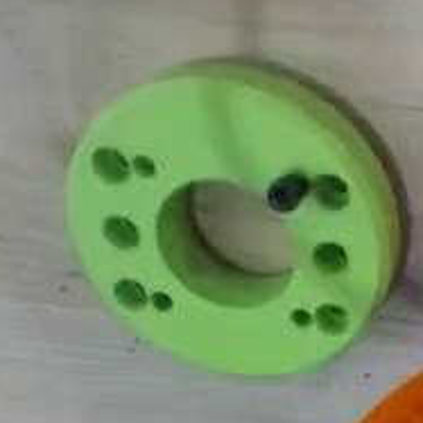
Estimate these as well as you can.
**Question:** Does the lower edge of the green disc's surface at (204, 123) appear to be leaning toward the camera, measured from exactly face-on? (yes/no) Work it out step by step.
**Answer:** Normal (right, down, forward): (-0.37, 0.39, -0.85)
Result: No

